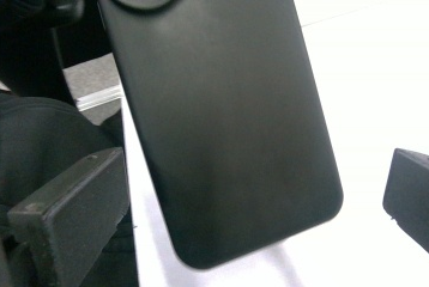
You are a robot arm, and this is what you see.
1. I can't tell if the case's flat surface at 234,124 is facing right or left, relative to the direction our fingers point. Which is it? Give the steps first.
Normal (right, down, forward): x=0.09, y=0.00, z=-1.00
Fingers: x=0.05, y=-0.31, z=0.95
Result: Right
